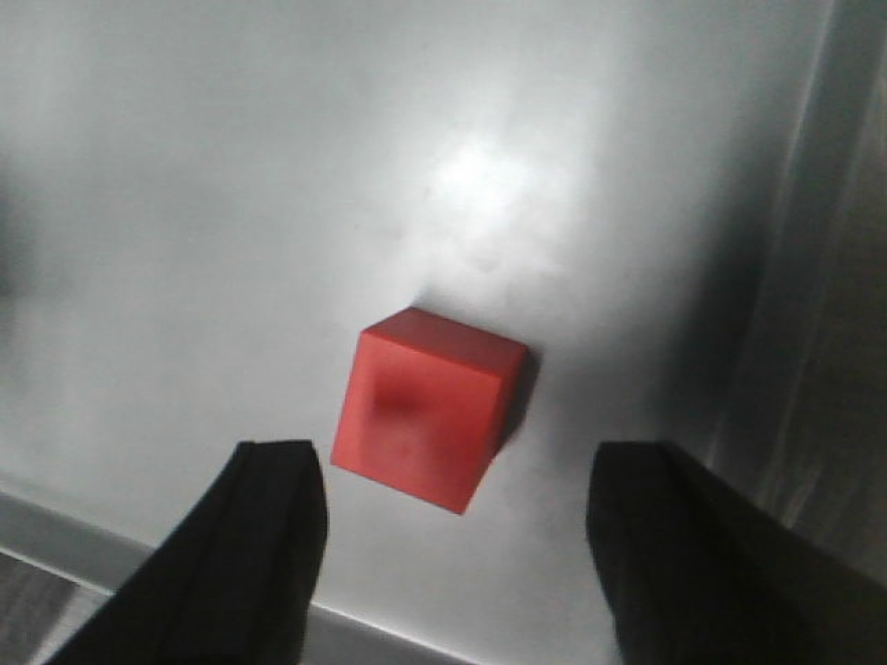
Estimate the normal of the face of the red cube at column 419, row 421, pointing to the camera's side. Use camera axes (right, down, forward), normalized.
(-0.27, 0.15, -0.95)
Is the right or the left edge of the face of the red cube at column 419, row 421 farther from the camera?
Left.
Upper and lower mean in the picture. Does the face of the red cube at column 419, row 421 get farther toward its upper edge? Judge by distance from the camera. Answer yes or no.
No.
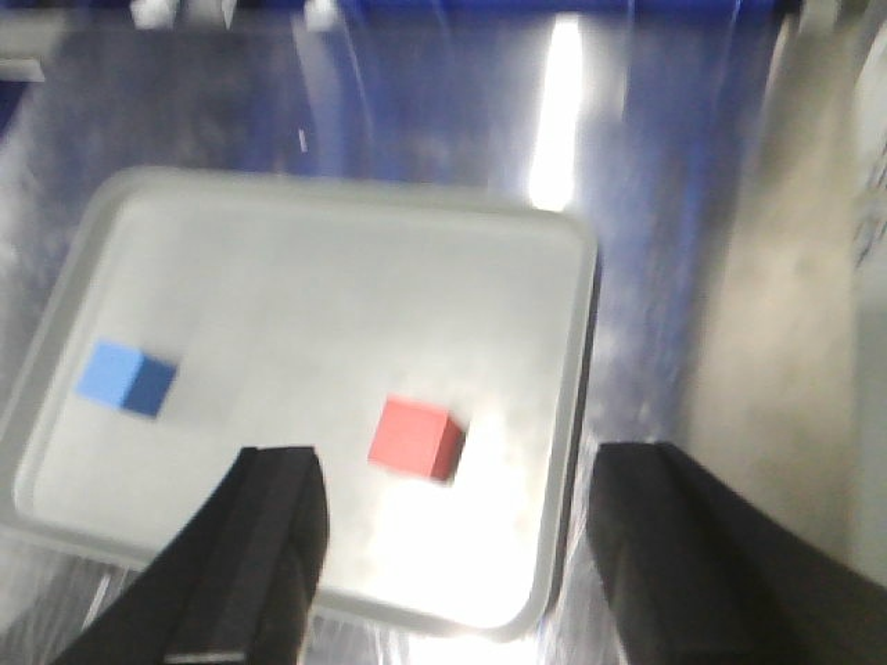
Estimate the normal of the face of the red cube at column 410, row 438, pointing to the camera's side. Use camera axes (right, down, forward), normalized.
(-0.20, -0.34, -0.92)
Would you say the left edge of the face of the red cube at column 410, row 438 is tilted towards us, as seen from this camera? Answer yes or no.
No.
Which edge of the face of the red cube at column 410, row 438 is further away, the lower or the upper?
Upper.
